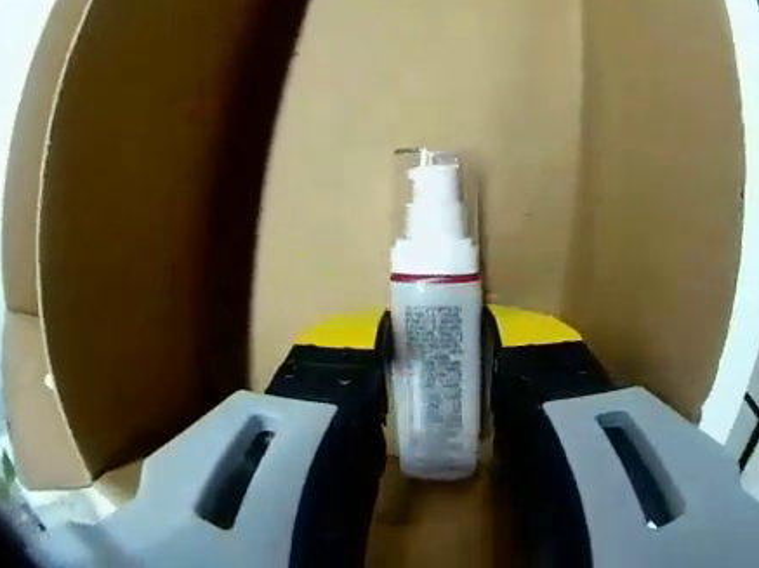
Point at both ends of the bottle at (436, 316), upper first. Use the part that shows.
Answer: (434, 150) and (439, 479)
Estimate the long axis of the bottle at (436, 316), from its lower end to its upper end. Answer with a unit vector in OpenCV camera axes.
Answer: [0.02, -1.00, 0.04]
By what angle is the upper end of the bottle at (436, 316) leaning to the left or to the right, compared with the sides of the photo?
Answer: 1° to the left
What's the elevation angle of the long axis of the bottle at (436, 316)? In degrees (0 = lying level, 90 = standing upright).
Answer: 14°
